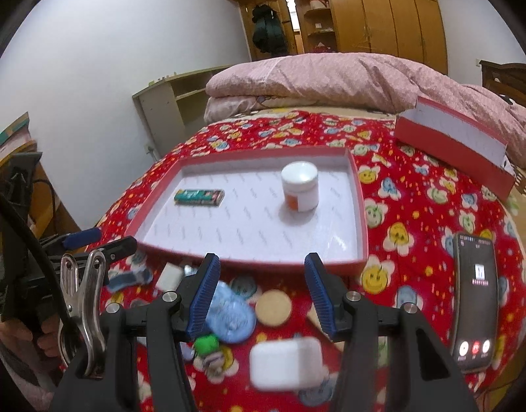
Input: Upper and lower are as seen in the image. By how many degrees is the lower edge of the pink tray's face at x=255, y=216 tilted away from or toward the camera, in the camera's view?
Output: Toward by 41 deg.
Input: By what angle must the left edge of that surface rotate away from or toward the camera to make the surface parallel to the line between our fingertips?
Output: Turn it toward the camera by 12 deg.
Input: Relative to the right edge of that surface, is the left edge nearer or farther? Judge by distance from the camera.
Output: Farther.
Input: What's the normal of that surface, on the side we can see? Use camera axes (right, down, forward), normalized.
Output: [-0.20, -0.68, -0.70]
